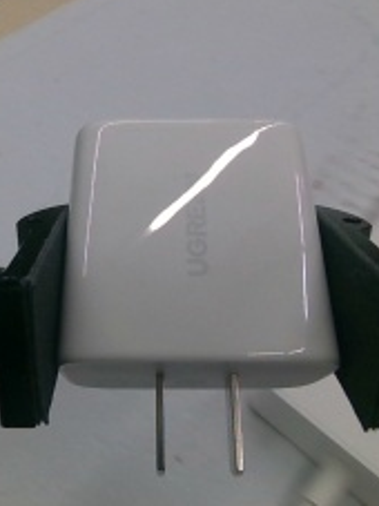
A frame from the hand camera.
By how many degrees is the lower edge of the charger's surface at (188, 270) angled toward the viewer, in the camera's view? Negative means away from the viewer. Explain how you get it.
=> Normal (right, down, forward): [0.01, -0.35, -0.94]
Result: 18
